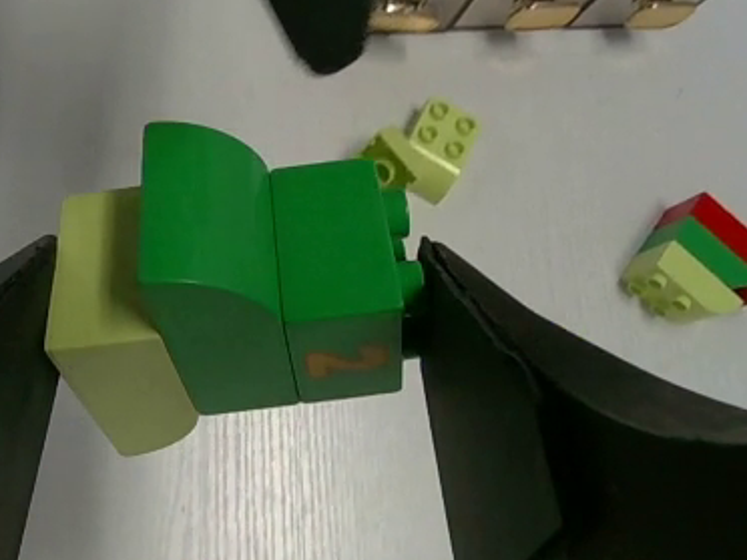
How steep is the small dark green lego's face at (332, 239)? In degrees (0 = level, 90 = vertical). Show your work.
Normal (right, down, forward): x=0.03, y=-0.52, z=-0.85
Up: x=0.31, y=-0.23, z=-0.92
Result: 23 deg
